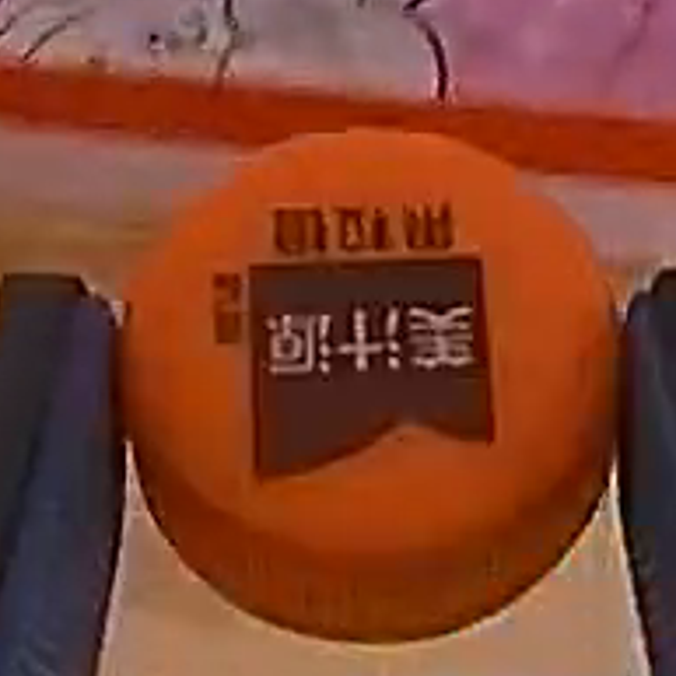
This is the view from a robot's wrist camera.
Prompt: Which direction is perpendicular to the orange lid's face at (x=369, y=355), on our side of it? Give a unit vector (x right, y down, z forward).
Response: x=-0.07, y=-0.40, z=-0.91

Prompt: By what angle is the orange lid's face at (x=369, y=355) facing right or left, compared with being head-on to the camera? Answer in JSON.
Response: {"direction": "left", "degrees": 3}

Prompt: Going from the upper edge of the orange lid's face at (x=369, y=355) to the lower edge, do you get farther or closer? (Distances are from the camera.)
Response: closer

